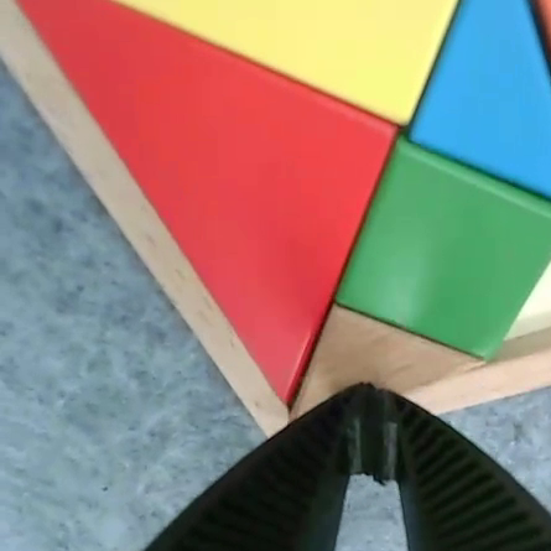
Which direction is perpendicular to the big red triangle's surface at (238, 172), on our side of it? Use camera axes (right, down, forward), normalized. (-0.28, 0.47, -0.83)
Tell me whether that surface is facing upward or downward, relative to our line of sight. down
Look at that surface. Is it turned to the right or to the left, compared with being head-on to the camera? left
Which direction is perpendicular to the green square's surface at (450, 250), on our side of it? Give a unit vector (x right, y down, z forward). (-0.27, 0.47, -0.84)
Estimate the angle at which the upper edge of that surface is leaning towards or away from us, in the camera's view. towards by 25°
